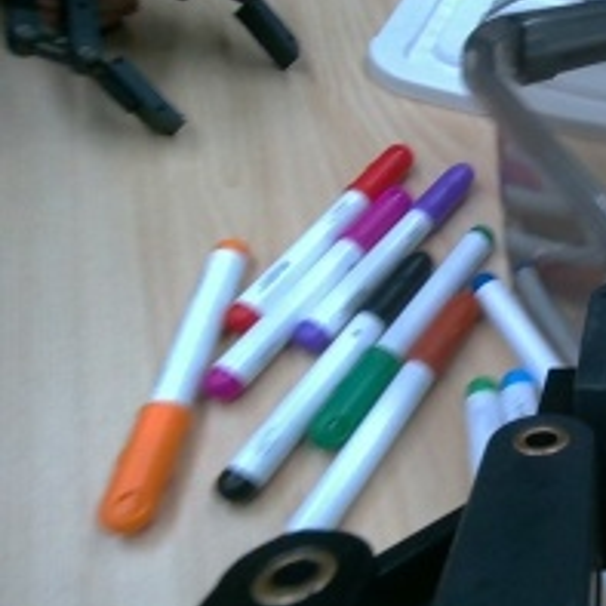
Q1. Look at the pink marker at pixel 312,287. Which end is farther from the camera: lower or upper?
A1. Upper

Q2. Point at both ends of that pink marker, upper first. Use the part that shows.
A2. 403,190 and 211,396

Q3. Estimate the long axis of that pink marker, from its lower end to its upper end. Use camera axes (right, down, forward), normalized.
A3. [0.59, -0.71, 0.38]

